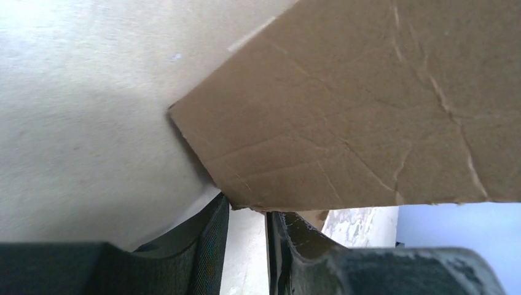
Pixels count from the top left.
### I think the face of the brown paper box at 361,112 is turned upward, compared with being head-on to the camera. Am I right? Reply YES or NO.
NO

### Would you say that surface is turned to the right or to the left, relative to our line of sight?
Left

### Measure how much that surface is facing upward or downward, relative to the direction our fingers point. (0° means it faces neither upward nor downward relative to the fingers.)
Up by 7 deg

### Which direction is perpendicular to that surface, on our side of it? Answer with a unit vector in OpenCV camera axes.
(-0.58, 0.53, -0.62)

